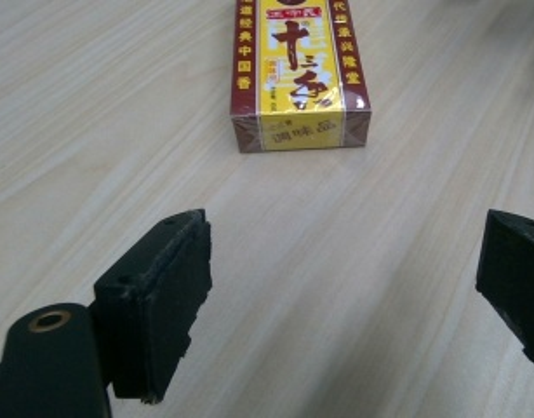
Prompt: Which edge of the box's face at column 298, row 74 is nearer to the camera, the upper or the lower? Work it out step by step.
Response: Normal (right, down, forward): x=-0.10, y=-0.50, z=-0.86
Result: Lower.

